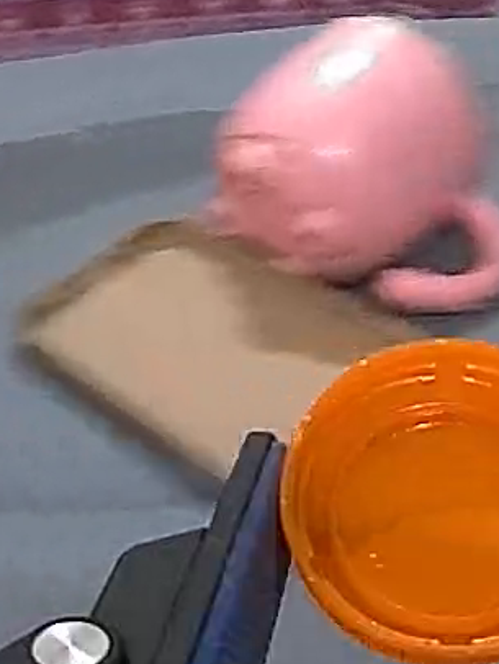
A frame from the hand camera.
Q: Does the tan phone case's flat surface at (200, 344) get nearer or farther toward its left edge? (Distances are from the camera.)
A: Farther
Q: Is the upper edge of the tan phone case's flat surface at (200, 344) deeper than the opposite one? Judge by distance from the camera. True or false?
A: True
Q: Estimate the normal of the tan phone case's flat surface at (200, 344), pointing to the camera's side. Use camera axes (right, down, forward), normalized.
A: x=-0.08, y=-0.73, z=-0.67
